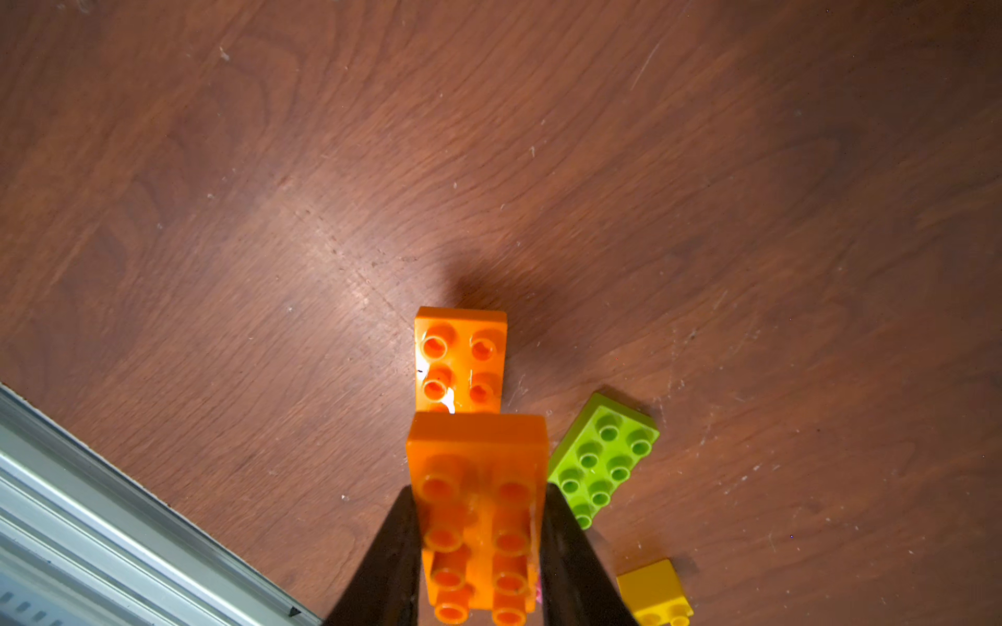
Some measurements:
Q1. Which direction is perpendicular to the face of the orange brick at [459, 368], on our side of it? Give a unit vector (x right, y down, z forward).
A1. x=-0.05, y=0.34, z=-0.94

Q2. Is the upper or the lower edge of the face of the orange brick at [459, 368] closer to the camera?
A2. upper

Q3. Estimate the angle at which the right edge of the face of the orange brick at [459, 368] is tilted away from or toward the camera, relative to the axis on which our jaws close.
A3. toward by 4 deg

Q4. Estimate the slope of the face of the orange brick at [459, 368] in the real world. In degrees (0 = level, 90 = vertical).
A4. 4 deg

